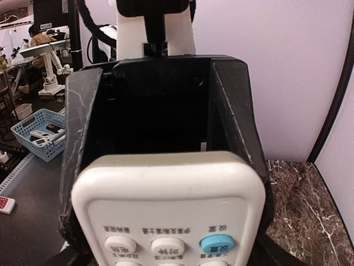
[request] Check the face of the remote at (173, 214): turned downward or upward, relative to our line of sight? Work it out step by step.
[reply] Normal (right, down, forward): x=0.04, y=0.30, z=-0.95
Result: Downward.
